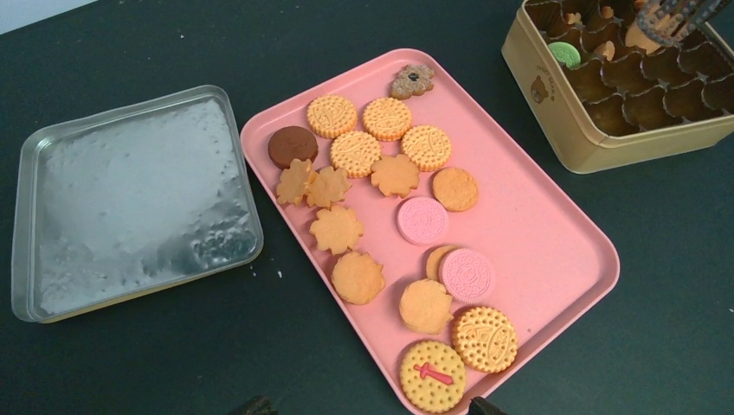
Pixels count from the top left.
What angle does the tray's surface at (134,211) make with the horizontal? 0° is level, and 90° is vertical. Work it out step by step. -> Normal (right, down, forward): x=0.02, y=-0.41, z=-0.91
Up: x=0.03, y=-0.43, z=-0.90
Result: 1°
